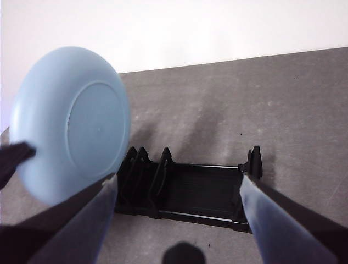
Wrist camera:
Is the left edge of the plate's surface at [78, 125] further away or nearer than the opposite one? nearer
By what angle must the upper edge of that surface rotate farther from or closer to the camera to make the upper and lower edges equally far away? turn it farther from the camera by 3 degrees
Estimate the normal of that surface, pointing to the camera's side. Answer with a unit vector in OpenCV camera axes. (0.88, 0.06, -0.47)
